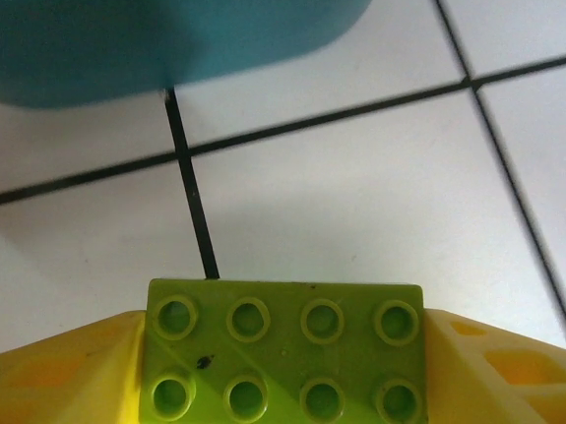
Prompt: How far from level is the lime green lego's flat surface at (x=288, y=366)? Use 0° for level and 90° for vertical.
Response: 4 degrees.

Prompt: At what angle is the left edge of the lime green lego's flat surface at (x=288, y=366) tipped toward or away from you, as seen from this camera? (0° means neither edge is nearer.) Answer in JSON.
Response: {"direction": "toward", "degrees": 2}

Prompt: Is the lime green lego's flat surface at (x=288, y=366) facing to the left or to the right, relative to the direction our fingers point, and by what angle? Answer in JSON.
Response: {"direction": "right", "degrees": 1}

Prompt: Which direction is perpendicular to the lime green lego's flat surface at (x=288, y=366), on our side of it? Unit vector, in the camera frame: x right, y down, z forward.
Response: x=0.02, y=-0.11, z=-0.99

